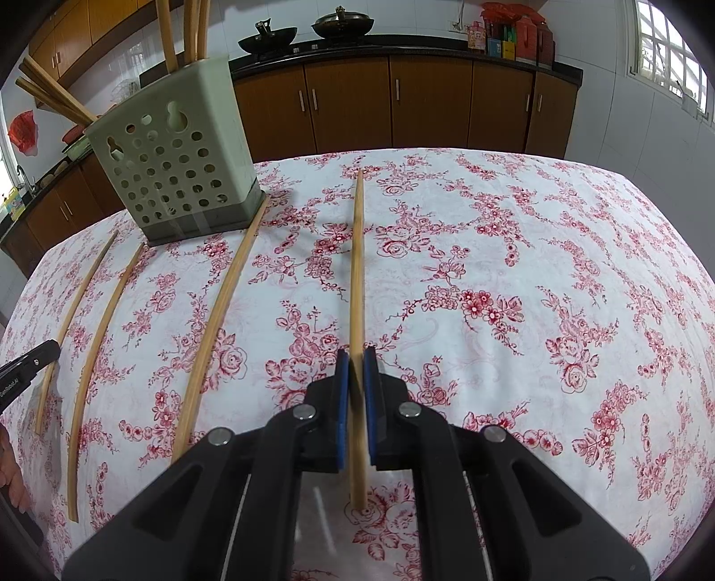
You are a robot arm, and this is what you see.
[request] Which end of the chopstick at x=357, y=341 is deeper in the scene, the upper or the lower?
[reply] upper
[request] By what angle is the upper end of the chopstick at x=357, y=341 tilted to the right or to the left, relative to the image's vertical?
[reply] 0°
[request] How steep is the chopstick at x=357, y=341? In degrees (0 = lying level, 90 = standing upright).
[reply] 1°
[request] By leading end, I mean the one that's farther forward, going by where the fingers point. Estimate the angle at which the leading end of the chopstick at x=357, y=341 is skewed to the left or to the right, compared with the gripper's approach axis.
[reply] 0°
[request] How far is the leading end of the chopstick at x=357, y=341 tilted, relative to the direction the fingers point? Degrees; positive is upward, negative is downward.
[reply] 35
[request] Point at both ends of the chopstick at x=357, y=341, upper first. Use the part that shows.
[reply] x=358, y=169 and x=357, y=510
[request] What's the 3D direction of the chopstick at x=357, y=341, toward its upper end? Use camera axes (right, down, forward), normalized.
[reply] [0.00, -0.76, 0.65]
